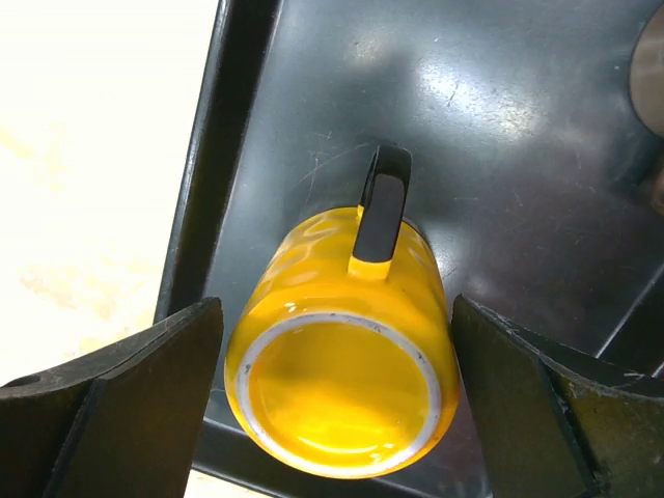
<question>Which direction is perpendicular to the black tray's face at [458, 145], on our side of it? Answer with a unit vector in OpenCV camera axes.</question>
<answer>(-0.11, 0.36, -0.93)</answer>
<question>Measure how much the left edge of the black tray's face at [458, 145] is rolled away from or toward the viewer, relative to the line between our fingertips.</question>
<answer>5° away from the viewer</answer>
